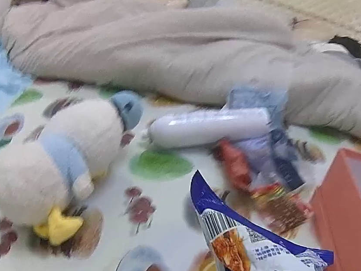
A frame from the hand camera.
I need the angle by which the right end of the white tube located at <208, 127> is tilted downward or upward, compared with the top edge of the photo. Up by 7 degrees.
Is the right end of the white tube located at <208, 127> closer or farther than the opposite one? Farther.
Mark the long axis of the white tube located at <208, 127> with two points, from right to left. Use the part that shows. <269, 121> and <147, 136>
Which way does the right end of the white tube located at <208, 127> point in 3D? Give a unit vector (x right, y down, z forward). x=0.98, y=-0.13, z=0.15
